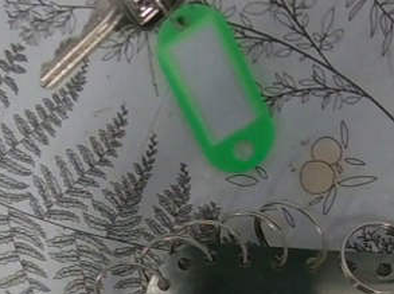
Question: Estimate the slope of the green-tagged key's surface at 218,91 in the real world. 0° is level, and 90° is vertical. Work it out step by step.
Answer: Normal (right, down, forward): (-0.22, 0.00, -0.98)
Up: (-0.17, -0.04, -0.99)
Result: 4 degrees

